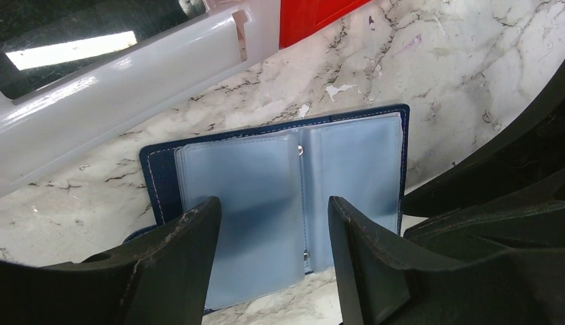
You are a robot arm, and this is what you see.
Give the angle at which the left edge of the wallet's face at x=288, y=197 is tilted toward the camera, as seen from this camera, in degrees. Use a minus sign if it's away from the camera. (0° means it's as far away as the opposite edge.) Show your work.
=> Normal (right, down, forward): (0.36, 0.25, -0.90)
Result: 24
